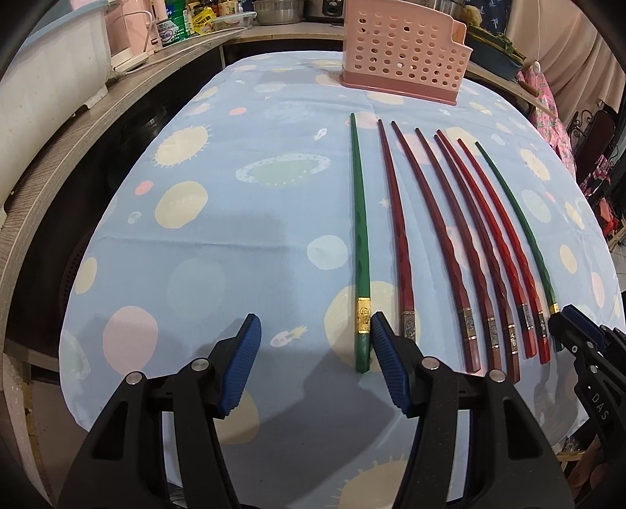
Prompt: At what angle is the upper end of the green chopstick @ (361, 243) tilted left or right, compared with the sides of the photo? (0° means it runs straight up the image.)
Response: 2 degrees left

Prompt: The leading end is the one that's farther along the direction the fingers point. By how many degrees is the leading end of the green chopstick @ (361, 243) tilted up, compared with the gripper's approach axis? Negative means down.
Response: 46

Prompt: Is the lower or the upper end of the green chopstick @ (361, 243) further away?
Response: the upper end

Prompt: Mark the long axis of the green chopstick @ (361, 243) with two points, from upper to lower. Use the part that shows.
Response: (351, 113) and (361, 372)

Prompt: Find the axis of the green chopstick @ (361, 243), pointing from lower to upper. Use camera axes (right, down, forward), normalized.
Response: x=0.07, y=-0.87, z=0.48

